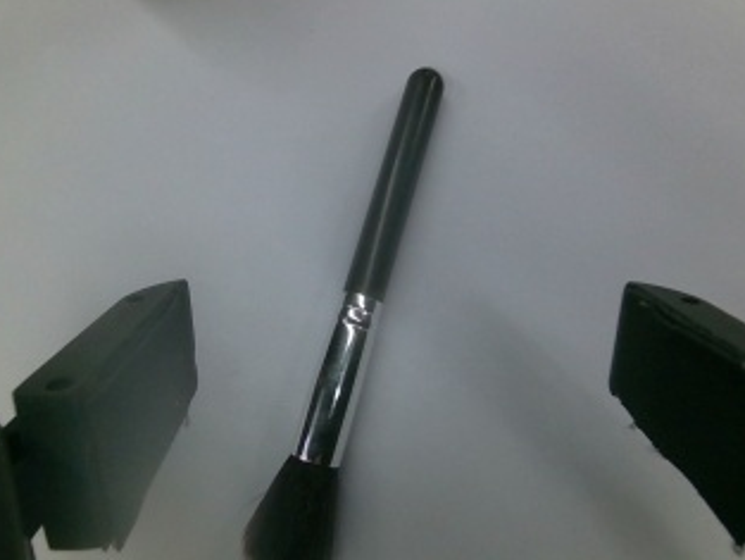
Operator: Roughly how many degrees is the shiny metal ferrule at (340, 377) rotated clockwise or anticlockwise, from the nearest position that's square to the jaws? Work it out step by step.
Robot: Ends: upper (364, 295); lower (315, 464)
Axis, lower to upper (right, down, forward): (0.27, -0.94, 0.20)
Fingers: (-0.03, -0.32, 0.95)
Result: 18° clockwise
